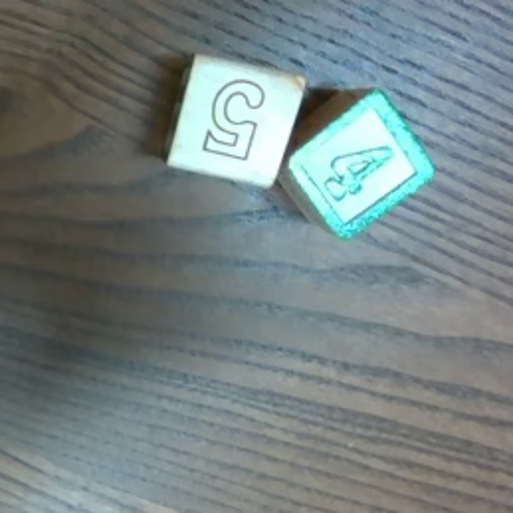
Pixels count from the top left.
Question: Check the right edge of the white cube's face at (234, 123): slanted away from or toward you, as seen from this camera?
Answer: Away.

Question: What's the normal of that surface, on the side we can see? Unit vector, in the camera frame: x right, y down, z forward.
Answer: x=0.18, y=0.26, z=-0.95

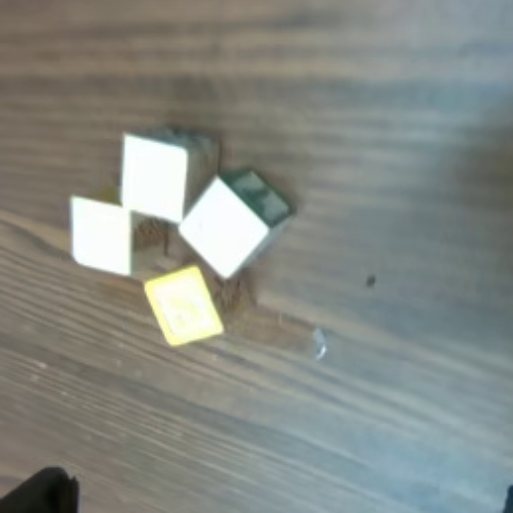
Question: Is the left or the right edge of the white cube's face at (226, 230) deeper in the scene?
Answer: Left.

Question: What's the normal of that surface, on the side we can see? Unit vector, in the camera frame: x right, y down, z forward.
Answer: x=-0.42, y=0.29, z=-0.86

